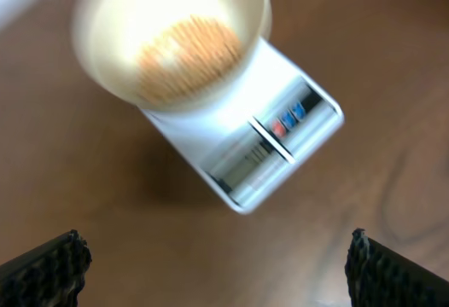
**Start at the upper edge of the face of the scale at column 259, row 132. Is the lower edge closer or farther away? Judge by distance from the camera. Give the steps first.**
Normal (right, down, forward): x=-0.04, y=-0.21, z=-0.98
Result: closer

